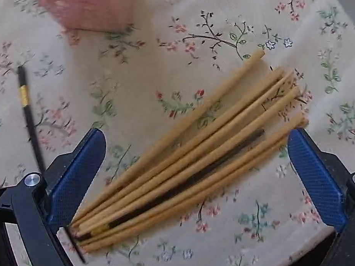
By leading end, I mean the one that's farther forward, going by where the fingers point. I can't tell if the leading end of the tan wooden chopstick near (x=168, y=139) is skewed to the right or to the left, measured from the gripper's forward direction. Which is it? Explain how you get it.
Ends: right (x=262, y=49); left (x=70, y=222)
Axis, left to right (right, down, forward): [0.73, -0.68, -0.03]
Fingers: [0.07, -0.52, 0.85]
Result: To the right

